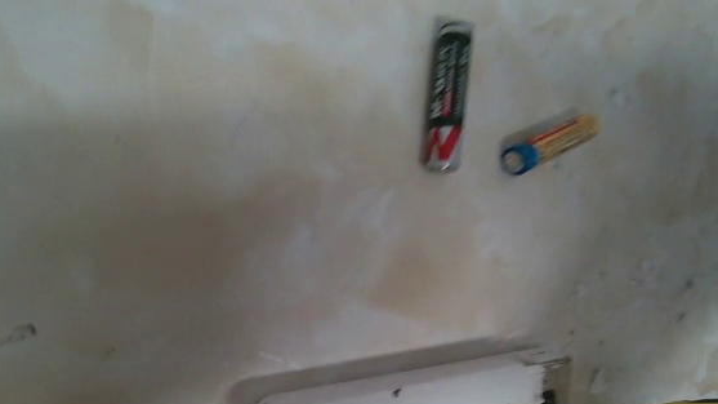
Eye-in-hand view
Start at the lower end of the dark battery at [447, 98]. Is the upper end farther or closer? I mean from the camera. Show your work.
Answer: Ends: upper [454, 17]; lower [441, 170]
Axis, lower to upper (right, down, forward): [0.07, -0.98, 0.16]
Result: farther
